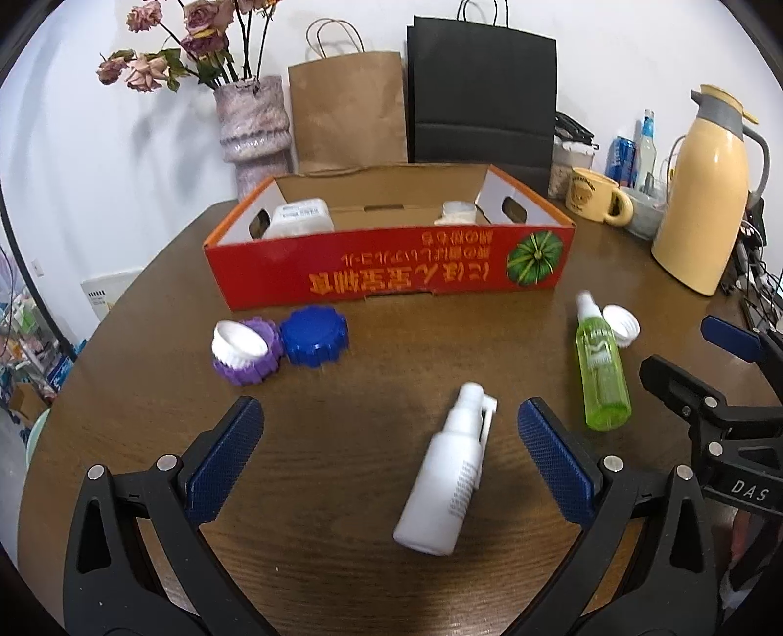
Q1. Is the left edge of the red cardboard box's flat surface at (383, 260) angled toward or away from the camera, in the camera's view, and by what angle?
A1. Toward the camera by 5 degrees.

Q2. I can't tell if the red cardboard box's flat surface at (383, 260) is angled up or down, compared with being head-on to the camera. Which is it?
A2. Down.

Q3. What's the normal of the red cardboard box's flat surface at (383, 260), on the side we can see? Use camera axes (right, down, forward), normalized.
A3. x=0.09, y=0.70, z=-0.71

